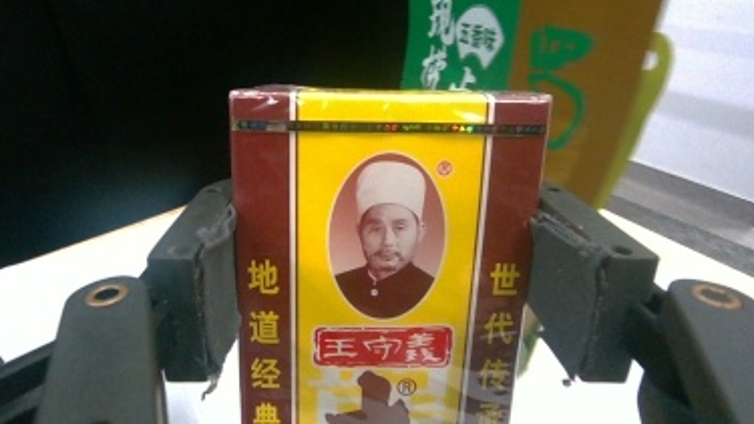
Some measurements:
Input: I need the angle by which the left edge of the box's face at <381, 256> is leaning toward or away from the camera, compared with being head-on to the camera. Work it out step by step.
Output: Normal (right, down, forward): [0.08, 0.28, -0.96]
Result: 5 deg toward
